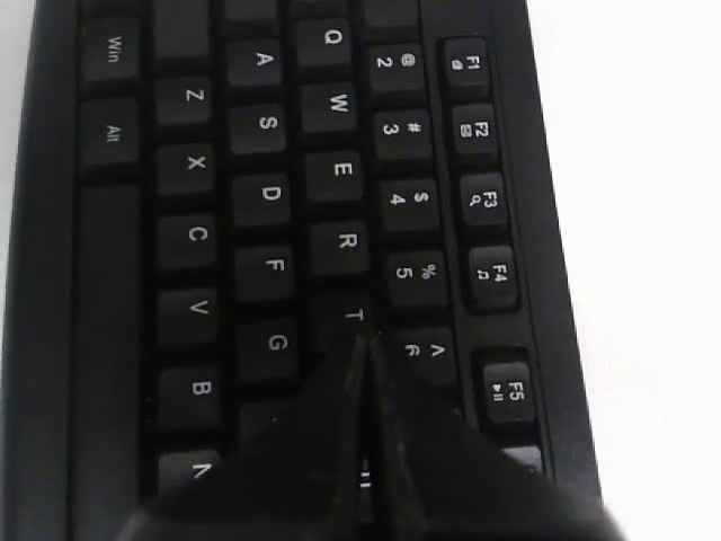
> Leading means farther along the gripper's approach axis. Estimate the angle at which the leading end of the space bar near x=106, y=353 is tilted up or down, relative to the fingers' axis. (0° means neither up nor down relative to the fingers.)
59 deg up
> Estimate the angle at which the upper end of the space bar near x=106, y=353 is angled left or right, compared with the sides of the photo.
1 deg right
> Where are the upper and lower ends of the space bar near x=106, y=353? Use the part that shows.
x=108, y=185 and x=104, y=539
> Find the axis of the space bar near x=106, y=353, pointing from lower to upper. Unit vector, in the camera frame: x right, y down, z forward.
(-0.07, -0.99, 0.15)
